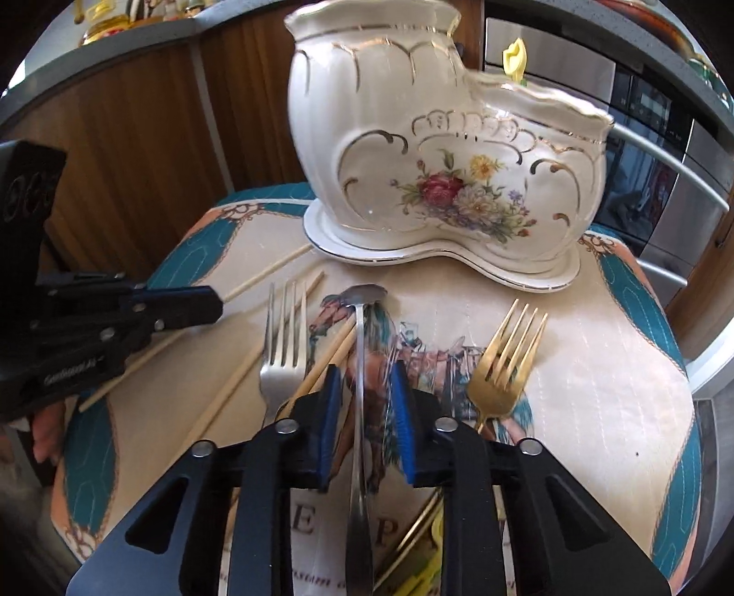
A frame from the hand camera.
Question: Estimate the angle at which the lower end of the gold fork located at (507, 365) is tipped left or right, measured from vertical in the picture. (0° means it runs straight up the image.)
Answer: 26 degrees left

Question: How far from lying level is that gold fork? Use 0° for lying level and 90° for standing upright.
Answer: 3 degrees

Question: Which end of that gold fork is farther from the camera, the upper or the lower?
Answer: the upper end

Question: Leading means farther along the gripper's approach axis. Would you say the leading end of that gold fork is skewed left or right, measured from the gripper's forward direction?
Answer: right

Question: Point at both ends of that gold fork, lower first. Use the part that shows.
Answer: (476, 422) and (532, 306)

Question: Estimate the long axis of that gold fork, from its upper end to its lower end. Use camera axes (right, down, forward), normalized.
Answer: x=-0.61, y=0.65, z=-0.44

